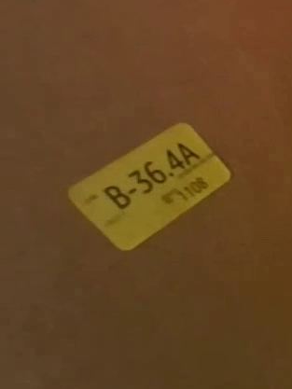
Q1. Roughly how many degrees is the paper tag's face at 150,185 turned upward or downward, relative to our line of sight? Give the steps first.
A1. Normal (right, down, forward): [0.35, -0.21, -0.91]
Result: 14° upward

